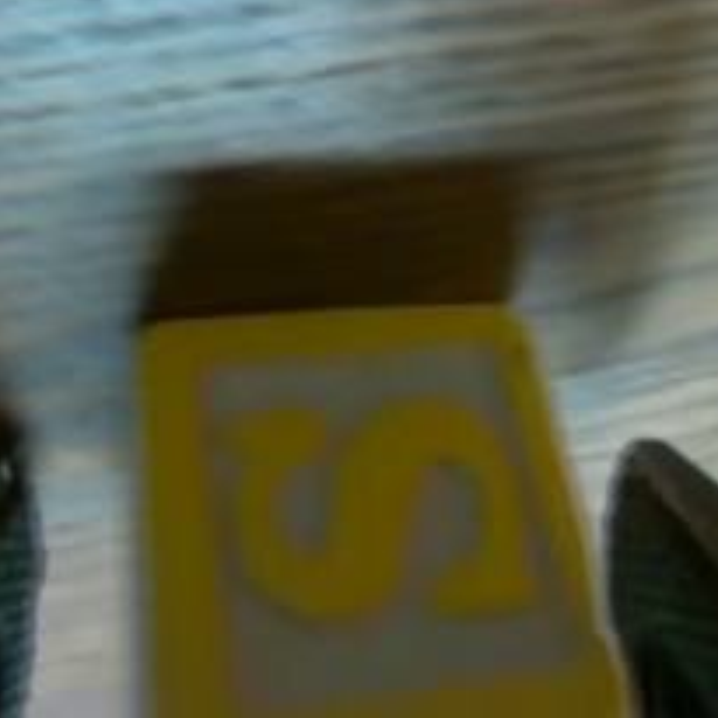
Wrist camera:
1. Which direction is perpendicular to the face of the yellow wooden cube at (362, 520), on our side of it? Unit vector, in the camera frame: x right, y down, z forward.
(0.14, -0.30, -0.94)
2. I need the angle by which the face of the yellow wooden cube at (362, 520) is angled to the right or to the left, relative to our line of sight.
Right by 8°
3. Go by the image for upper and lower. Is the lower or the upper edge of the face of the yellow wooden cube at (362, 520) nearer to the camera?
Lower
